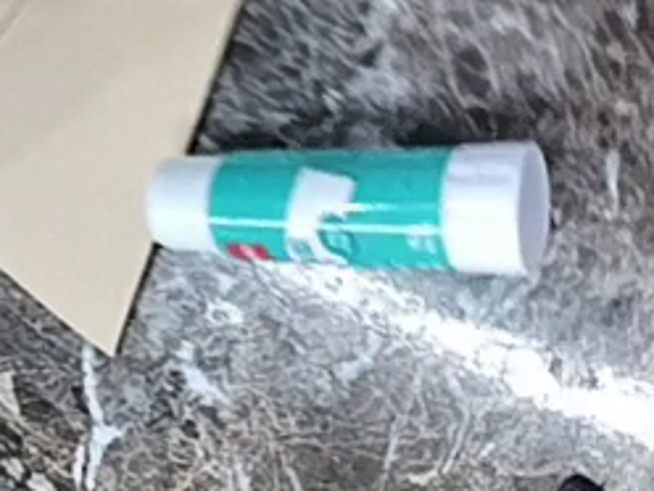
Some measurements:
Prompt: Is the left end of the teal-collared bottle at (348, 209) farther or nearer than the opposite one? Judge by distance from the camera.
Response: Farther.

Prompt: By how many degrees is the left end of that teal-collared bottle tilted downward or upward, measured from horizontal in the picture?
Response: 2° up.

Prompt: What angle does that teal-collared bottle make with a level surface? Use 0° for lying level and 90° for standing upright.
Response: 0°.

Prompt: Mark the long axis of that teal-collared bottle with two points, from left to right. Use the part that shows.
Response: (148, 199) and (547, 215)

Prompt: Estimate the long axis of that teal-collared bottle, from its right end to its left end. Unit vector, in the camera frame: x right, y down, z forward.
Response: [-0.89, -0.06, 0.46]

